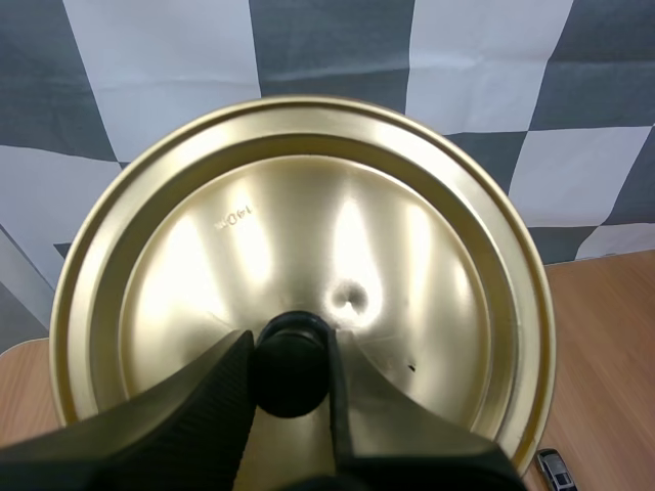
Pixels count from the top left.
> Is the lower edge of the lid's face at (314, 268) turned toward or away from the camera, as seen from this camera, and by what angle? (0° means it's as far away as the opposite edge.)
1 degree toward
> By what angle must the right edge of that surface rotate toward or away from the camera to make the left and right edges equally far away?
turn it 3 degrees away from the camera
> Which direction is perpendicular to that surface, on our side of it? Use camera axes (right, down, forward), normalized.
[-0.02, -0.07, -1.00]
